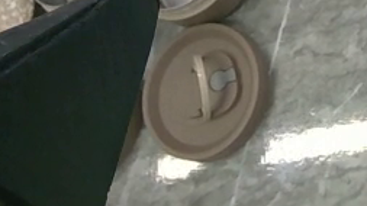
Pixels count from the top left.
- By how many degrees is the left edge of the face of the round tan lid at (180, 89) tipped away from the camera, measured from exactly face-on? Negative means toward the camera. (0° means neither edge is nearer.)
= 36
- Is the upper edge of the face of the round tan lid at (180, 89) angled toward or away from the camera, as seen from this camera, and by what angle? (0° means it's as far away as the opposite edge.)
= Away by 10°.
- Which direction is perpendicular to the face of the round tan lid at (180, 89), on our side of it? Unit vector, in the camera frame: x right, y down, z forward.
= x=-0.57, y=-0.13, z=-0.81
